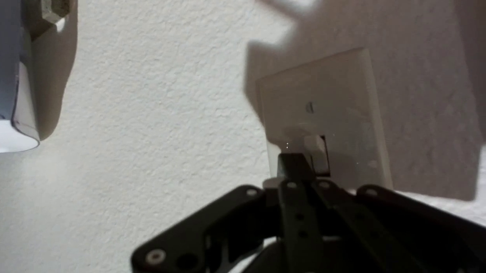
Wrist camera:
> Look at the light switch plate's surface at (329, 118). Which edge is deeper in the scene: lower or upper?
upper
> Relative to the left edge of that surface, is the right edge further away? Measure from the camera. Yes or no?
no
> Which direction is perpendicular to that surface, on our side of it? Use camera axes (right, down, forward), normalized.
[-0.53, -0.10, -0.84]
